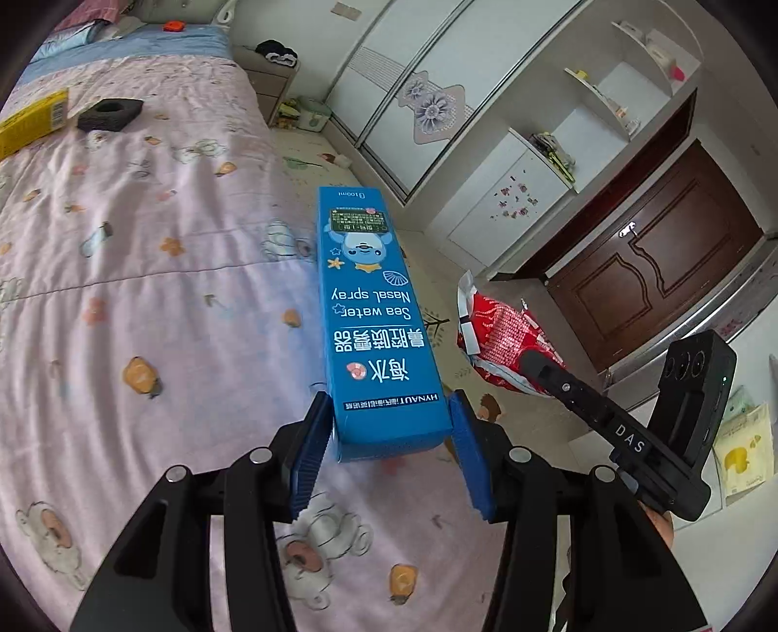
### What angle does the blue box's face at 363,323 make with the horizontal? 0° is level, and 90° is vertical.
21°

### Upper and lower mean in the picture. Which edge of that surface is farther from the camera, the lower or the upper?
upper

